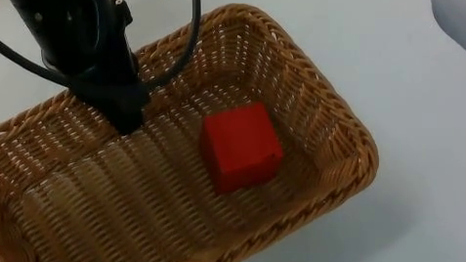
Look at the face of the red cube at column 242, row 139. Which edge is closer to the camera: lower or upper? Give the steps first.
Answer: Normal (right, down, forward): x=0.11, y=-0.49, z=-0.87
Result: the lower edge
